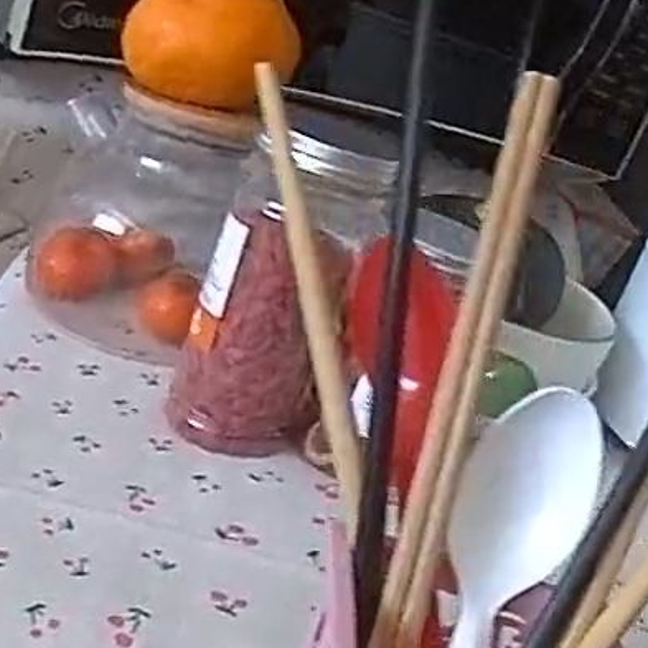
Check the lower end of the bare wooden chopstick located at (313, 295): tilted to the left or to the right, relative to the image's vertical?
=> To the right.
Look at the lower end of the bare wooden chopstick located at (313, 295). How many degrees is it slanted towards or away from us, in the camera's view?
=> Towards us by 4 degrees.
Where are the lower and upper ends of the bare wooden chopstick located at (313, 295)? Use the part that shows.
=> (360, 532) and (263, 63)
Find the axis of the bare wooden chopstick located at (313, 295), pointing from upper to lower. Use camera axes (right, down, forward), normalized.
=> [0.19, 0.98, -0.04]
